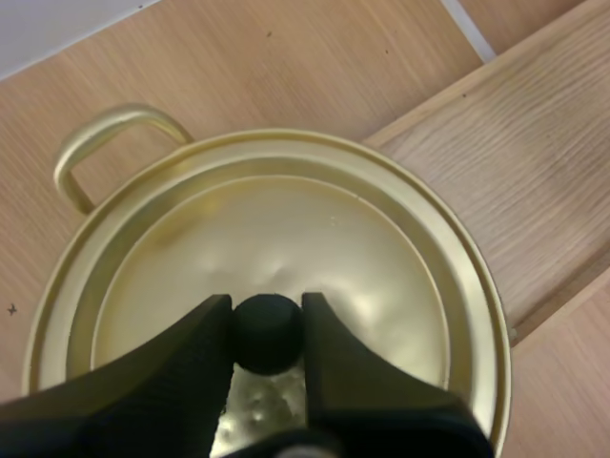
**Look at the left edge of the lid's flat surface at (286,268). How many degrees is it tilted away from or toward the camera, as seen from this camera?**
toward the camera by 3°

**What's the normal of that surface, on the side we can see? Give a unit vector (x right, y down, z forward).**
[0.09, -0.09, -0.99]

